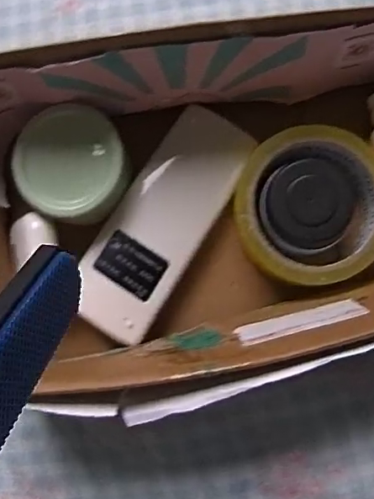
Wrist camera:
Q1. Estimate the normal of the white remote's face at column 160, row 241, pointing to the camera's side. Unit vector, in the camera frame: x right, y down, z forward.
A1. x=-0.02, y=-0.08, z=-1.00

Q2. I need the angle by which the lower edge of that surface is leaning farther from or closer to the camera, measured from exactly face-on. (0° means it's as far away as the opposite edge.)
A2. 5 degrees closer to the camera

